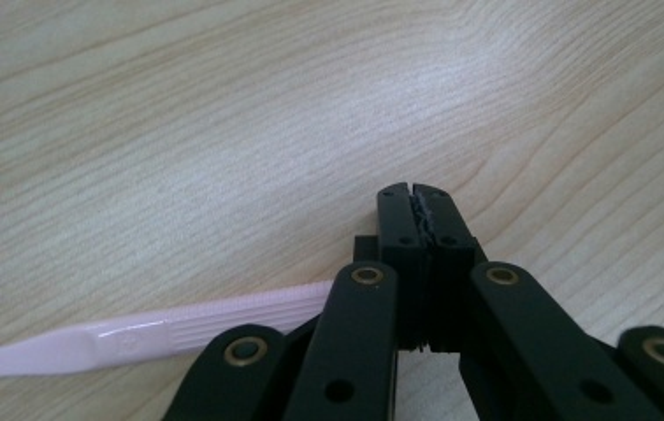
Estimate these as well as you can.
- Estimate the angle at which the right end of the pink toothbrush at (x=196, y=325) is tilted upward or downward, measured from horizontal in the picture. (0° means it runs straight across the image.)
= 13° up
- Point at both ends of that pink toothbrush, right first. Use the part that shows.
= (x=333, y=295) and (x=0, y=369)
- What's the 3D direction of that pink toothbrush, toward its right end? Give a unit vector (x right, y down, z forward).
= (0.98, -0.19, 0.04)
